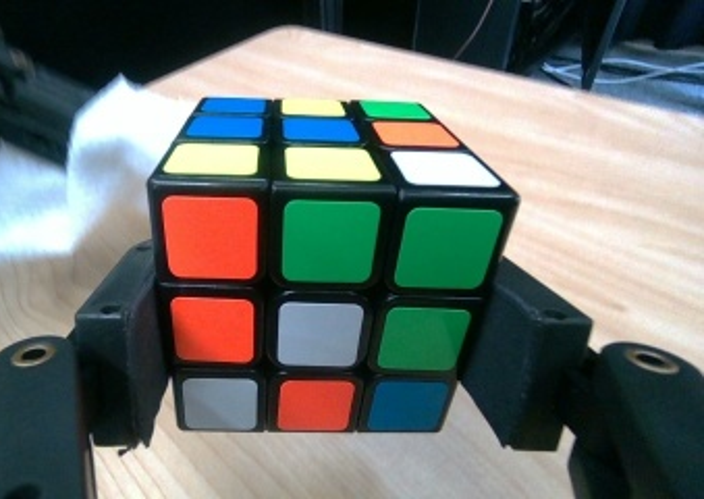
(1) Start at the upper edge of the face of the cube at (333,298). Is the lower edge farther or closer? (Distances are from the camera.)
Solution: farther
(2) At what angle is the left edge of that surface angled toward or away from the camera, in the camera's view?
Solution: 8 degrees toward
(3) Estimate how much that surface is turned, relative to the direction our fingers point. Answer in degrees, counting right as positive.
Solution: -1
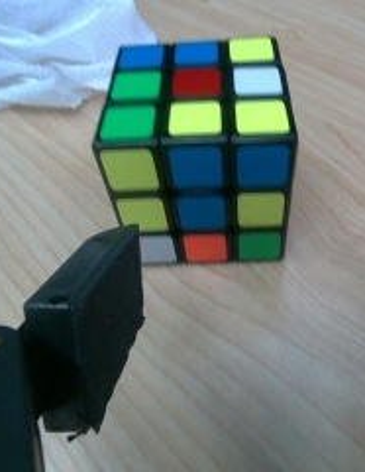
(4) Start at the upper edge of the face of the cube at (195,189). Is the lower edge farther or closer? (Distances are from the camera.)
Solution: farther
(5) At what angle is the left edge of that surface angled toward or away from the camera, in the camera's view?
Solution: 4 degrees away
